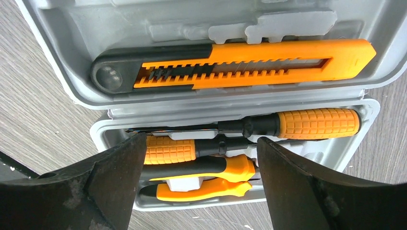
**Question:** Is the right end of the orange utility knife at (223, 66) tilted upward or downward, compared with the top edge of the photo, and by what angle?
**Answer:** 4 deg upward

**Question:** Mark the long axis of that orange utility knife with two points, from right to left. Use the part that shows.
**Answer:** (375, 57) and (90, 75)

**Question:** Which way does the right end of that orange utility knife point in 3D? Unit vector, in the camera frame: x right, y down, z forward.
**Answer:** [1.00, -0.07, 0.01]

